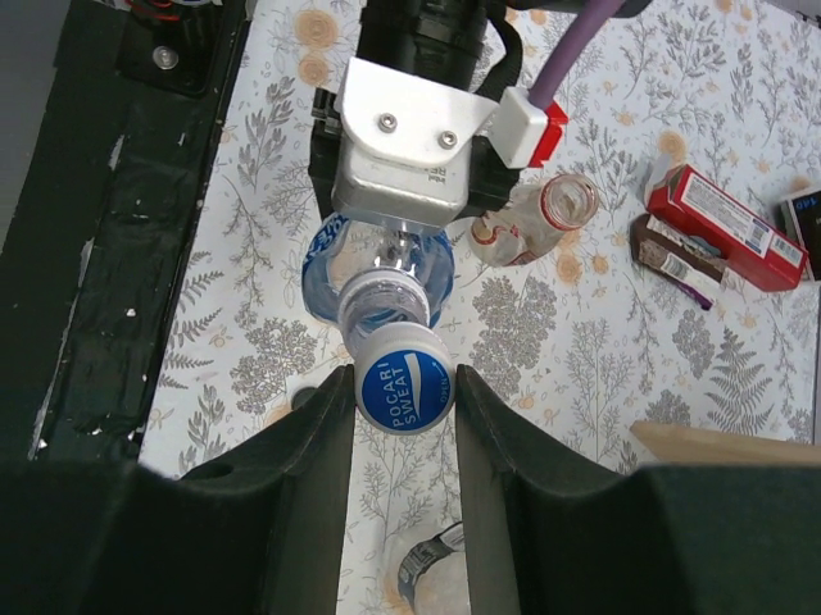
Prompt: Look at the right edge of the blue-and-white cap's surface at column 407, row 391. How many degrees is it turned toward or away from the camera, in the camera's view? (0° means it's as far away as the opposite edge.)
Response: Away by 4°

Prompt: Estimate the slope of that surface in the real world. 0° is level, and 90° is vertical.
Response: 28°

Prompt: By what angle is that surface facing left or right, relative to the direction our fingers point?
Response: Right by 5°

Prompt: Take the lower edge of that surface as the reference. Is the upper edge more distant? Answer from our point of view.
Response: No

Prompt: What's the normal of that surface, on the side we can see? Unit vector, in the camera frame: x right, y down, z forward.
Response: (0.07, 0.33, -0.94)

